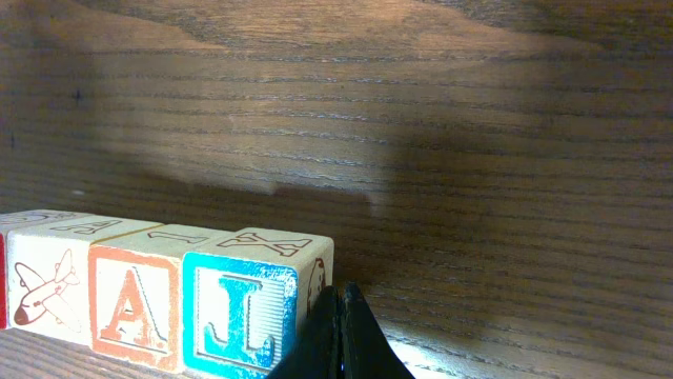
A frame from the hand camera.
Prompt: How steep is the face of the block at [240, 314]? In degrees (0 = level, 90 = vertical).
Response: 2°

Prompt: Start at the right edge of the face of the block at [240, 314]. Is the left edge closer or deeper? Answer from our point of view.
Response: deeper

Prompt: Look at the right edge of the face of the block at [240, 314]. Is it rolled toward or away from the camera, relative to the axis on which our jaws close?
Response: toward

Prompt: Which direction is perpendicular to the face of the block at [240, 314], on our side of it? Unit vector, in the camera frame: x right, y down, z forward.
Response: x=-0.22, y=0.07, z=-0.97

